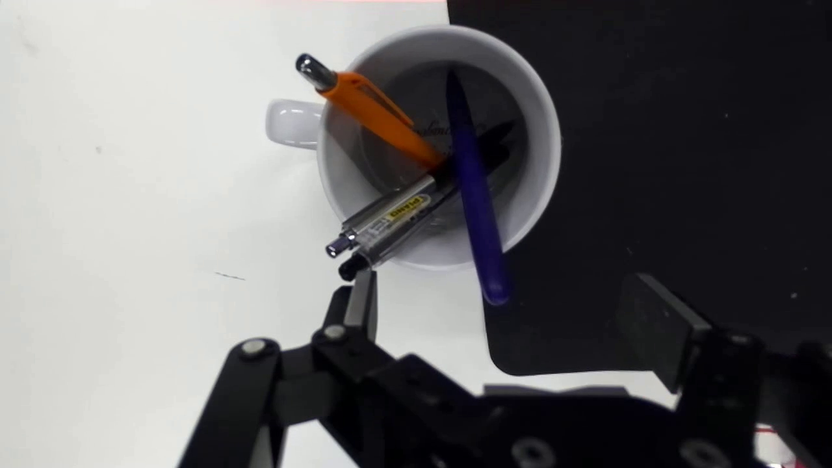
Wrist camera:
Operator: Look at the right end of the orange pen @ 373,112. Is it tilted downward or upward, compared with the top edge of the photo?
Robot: Down.
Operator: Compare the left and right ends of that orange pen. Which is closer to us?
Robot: Left.
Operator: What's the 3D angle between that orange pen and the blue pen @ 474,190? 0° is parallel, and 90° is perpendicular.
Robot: 74°.
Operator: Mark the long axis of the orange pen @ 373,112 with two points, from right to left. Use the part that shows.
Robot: 440,163 and 299,56
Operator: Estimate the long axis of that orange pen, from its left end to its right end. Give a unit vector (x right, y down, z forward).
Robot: x=0.52, y=0.23, z=0.83
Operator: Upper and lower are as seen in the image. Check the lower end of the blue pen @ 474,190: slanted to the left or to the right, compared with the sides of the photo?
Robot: Right.
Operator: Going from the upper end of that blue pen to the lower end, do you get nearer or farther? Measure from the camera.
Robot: Nearer.
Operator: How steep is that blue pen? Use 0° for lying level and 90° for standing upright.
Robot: 50°.
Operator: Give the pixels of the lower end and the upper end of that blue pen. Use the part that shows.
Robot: 499,305 and 449,71
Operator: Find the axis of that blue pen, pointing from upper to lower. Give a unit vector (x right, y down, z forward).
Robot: x=0.08, y=0.79, z=-0.61
